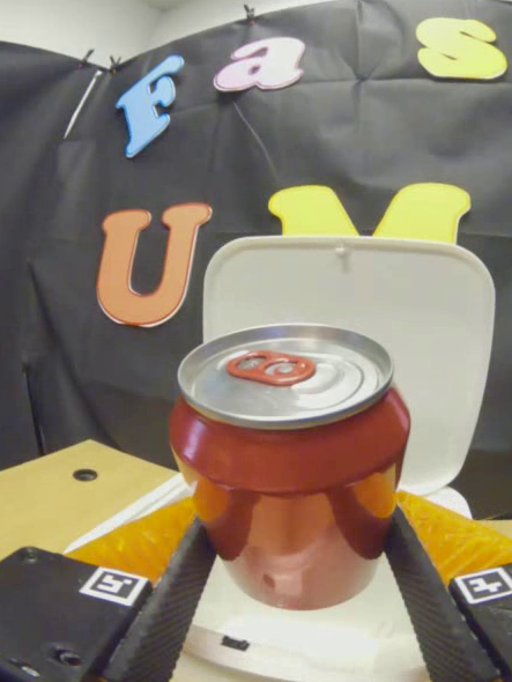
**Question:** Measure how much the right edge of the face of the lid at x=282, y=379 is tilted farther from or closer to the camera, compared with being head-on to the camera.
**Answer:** Closer to the camera by 7°.

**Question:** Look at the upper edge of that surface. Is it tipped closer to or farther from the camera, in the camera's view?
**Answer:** Farther from the camera.

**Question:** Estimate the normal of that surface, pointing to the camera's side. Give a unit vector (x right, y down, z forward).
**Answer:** (-0.10, -0.88, -0.47)

